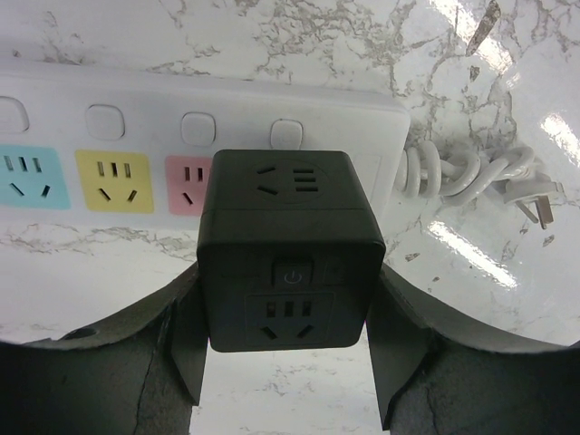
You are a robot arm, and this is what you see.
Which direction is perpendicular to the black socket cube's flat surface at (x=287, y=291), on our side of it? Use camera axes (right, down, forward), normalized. [0.07, 0.58, -0.81]
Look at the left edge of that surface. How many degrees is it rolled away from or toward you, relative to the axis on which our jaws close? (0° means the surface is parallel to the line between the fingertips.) toward by 5 degrees
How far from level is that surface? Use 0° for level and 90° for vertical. 4 degrees
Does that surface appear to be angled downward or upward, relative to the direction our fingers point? up
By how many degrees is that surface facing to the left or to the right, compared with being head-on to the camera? right by 6 degrees
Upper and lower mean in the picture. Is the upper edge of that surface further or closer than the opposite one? closer
